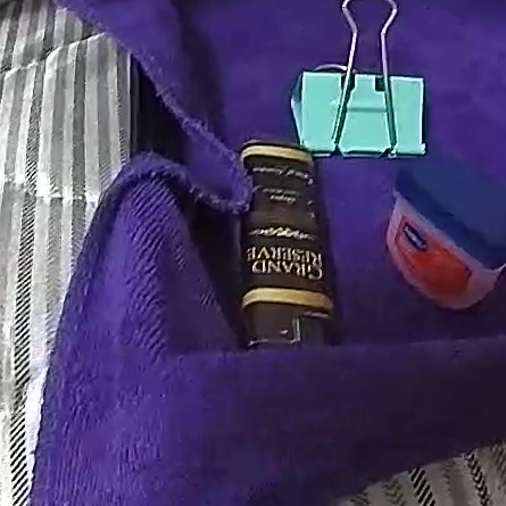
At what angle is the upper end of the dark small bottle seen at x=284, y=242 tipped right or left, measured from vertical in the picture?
3 degrees left
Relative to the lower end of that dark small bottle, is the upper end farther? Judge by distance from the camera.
yes
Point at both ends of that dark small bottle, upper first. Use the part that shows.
x=279, y=139 and x=288, y=346
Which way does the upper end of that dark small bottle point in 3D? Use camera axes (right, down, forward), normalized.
(-0.01, -0.75, 0.66)
